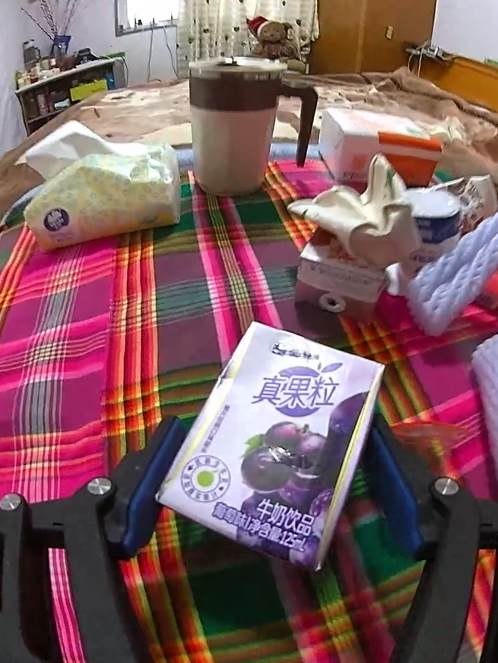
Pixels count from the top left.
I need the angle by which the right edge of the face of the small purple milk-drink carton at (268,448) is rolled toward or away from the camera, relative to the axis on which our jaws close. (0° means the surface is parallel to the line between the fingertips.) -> toward by 1°
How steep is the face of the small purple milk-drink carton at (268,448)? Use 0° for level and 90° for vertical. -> 4°
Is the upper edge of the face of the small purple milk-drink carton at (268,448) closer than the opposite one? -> no
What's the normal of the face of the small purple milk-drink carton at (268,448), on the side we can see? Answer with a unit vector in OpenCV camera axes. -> x=-0.06, y=-0.59, z=-0.80
